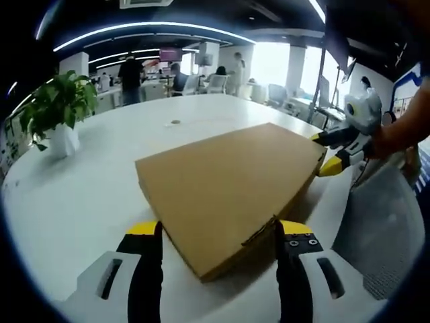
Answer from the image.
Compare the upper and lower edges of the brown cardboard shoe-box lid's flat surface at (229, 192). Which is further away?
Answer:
the upper edge
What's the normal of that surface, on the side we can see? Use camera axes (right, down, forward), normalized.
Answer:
(0.05, -0.82, -0.57)
